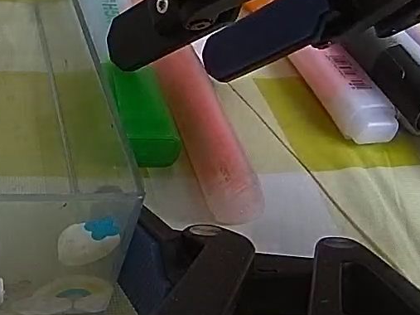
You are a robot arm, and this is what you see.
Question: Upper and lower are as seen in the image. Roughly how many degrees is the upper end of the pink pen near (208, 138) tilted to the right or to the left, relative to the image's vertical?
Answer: 24 degrees left

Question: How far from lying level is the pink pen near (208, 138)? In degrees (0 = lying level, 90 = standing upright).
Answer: 14 degrees

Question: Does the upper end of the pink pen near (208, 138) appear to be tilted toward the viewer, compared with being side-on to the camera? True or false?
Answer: False

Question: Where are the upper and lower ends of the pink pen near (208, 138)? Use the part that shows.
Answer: (169, 53) and (244, 223)

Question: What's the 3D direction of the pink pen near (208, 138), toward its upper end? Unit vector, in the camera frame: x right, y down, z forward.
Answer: (-0.37, -0.82, 0.44)

